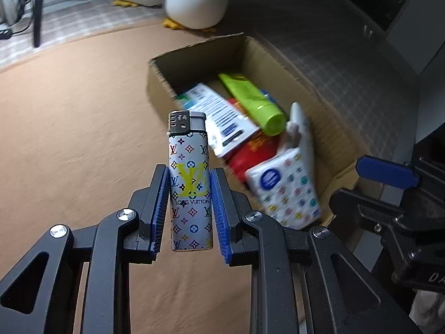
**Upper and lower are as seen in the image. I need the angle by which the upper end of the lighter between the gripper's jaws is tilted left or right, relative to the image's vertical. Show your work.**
Ends: upper (x=185, y=110); lower (x=193, y=250)
Result: left by 3°

